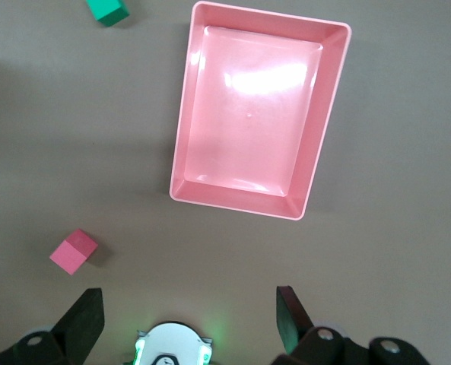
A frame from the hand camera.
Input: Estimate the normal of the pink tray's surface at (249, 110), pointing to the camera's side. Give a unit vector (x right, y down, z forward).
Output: (-0.03, 0.29, -0.96)
